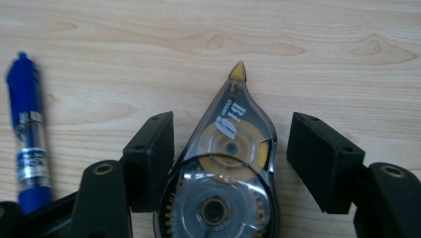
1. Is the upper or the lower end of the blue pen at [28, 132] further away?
upper
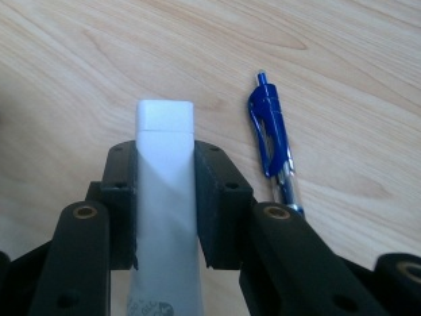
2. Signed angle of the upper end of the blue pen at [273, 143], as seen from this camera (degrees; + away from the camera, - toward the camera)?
15
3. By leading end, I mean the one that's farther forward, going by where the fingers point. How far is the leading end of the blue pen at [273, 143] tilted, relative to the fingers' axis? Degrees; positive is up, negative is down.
57
